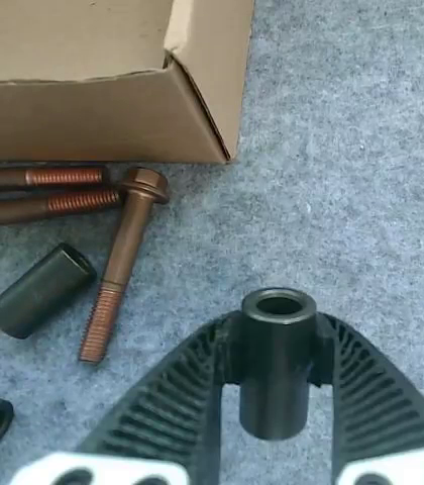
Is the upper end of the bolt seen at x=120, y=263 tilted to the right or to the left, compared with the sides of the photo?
Right

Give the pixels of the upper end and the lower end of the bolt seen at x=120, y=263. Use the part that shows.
x=149, y=169 and x=89, y=362

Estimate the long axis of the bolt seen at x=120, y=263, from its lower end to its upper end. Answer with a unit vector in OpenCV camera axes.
x=0.25, y=-0.96, z=0.15

